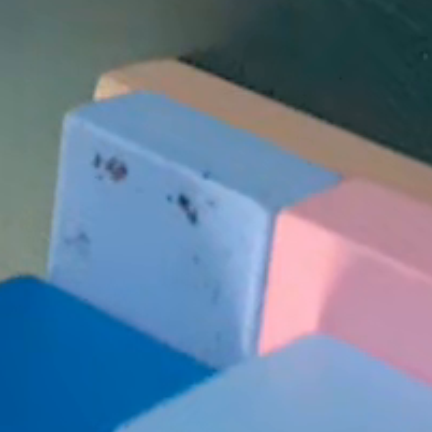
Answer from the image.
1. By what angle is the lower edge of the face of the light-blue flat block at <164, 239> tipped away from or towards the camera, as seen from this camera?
13 deg away
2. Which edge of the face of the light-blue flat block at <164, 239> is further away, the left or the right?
left
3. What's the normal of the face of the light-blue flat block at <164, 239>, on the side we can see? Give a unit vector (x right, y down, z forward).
x=-0.60, y=0.17, z=-0.78
